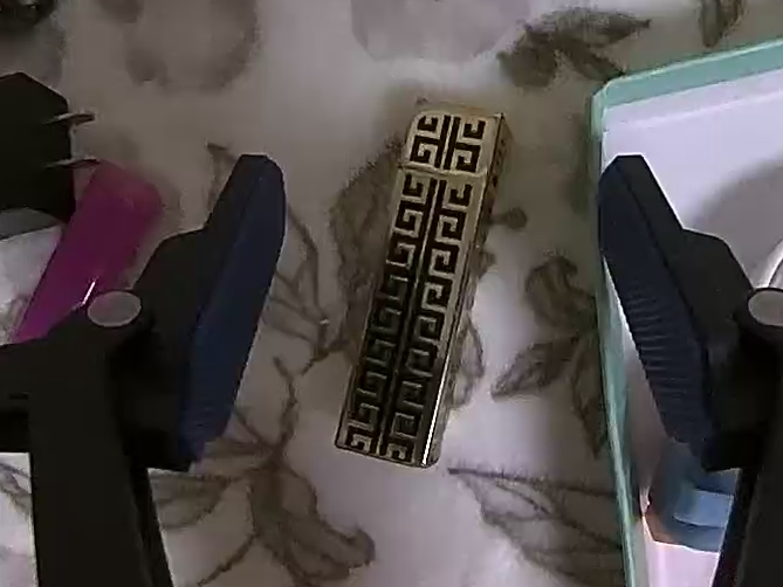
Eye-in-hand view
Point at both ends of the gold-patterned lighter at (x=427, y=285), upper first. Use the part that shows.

(x=464, y=105) and (x=387, y=462)

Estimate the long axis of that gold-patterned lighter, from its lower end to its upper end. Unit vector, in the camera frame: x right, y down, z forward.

x=0.21, y=-0.98, z=-0.04

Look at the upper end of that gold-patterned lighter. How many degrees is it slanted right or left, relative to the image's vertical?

Right by 12°

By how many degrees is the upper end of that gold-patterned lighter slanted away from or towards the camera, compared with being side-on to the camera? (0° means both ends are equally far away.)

Towards the camera by 1°

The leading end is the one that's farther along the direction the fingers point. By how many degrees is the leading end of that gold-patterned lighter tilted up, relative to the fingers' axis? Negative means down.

52

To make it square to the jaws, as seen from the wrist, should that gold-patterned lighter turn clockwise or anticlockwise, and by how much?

Turn it anticlockwise by 15°

